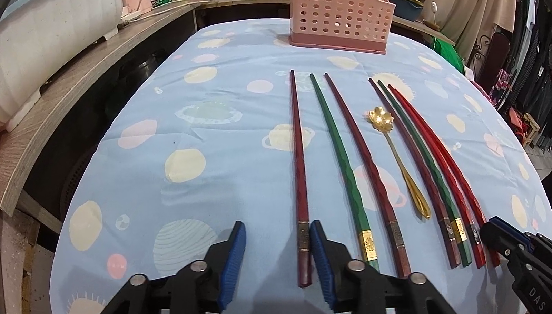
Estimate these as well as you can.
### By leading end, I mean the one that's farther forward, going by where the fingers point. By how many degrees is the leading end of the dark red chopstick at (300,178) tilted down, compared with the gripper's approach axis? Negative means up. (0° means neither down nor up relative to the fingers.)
-38

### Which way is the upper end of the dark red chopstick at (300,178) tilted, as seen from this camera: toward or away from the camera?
away from the camera

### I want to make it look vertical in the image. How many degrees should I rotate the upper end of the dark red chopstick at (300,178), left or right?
turn it right by 3 degrees

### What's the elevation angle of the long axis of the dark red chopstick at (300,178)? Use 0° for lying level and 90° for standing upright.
0 degrees

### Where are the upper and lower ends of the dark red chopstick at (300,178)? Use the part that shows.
(291,70) and (304,287)

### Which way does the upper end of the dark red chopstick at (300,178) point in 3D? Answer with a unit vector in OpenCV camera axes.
x=0.02, y=-0.76, z=0.65

